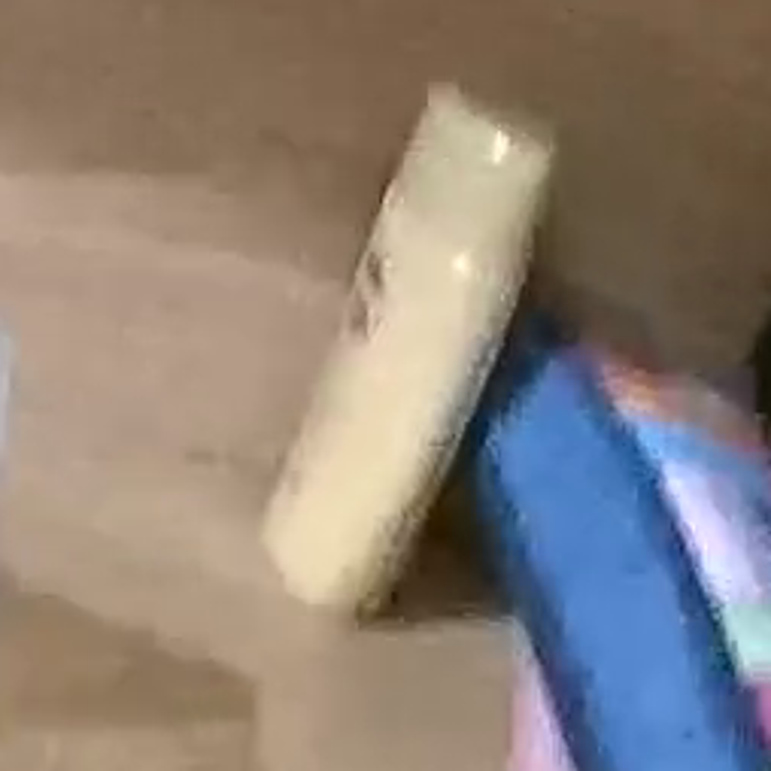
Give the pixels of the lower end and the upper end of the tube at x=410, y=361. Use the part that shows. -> x=308, y=610 and x=499, y=108
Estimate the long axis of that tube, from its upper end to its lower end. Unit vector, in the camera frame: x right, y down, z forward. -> [-0.38, 0.85, 0.36]
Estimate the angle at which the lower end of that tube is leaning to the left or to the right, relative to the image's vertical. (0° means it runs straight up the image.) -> To the left by 21°
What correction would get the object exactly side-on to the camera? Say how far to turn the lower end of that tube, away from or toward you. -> Turn it toward me by 20°
